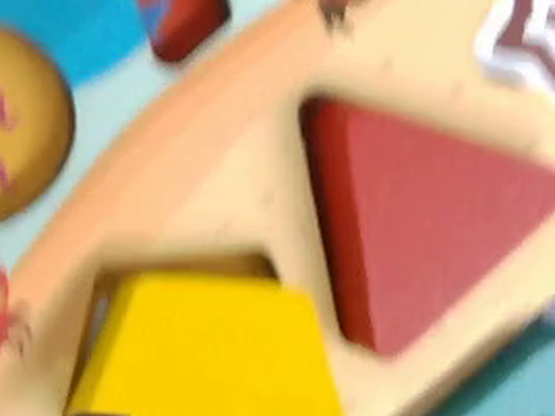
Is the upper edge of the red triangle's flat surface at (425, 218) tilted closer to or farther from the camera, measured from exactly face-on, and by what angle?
7° closer
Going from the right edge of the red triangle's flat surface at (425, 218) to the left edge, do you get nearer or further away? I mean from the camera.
nearer
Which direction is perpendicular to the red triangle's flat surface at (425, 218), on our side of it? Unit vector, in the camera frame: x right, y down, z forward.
[0.40, 0.11, -0.91]
